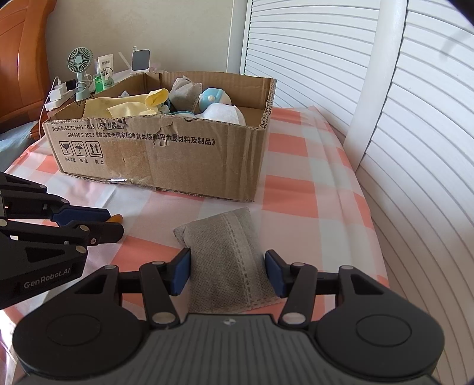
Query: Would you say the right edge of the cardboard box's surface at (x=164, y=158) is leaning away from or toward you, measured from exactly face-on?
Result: Toward.
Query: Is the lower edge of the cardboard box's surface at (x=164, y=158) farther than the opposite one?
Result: Yes.
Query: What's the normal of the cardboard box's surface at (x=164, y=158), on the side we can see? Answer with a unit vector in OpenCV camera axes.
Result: x=-0.16, y=0.64, z=-0.75
